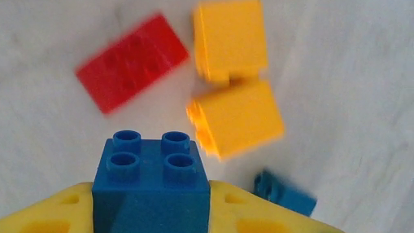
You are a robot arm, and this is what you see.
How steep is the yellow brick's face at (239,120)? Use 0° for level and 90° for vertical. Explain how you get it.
Normal (right, down, forward): x=0.22, y=0.19, z=-0.96
Up: x=0.22, y=0.17, z=-0.96
Result: 1°
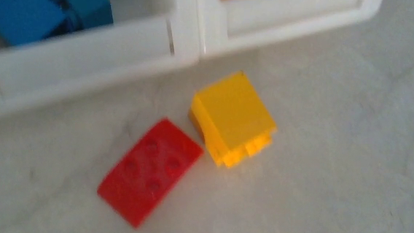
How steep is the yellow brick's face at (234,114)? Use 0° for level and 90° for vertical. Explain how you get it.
Normal (right, down, forward): x=0.17, y=-0.37, z=-0.91
Up: x=0.18, y=-0.35, z=-0.92
Result: 1°
